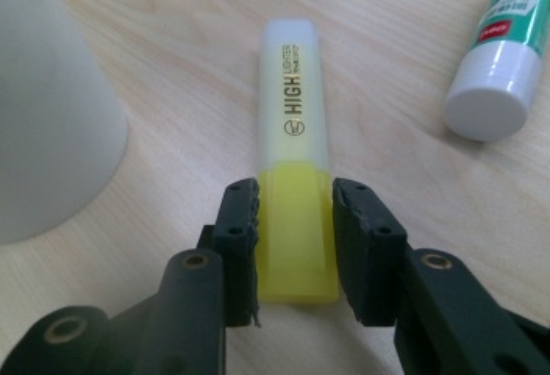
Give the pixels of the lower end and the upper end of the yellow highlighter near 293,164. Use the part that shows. 298,302 and 286,19
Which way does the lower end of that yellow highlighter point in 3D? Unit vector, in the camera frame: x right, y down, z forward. (0.01, 0.90, -0.44)
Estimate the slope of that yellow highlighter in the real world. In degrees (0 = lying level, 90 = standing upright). 3°
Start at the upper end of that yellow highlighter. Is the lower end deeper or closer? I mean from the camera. Closer
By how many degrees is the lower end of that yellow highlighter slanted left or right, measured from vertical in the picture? Right by 2°
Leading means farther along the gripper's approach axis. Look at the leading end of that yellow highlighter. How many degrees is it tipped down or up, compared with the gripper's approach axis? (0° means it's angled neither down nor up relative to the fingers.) Up by 47°
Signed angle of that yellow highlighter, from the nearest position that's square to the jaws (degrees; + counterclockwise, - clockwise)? 0
